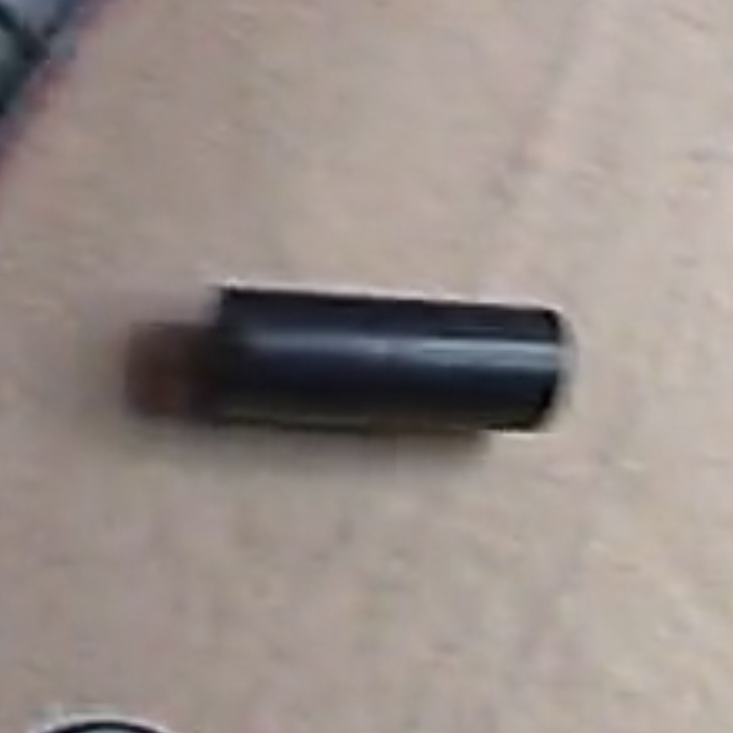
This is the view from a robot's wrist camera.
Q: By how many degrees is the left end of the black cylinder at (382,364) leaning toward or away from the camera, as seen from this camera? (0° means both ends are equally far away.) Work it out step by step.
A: Ends: left (198,351); right (564,374)
Axis, right to left (right, down, forward): (-0.91, -0.10, -0.40)
Result: 24 deg toward
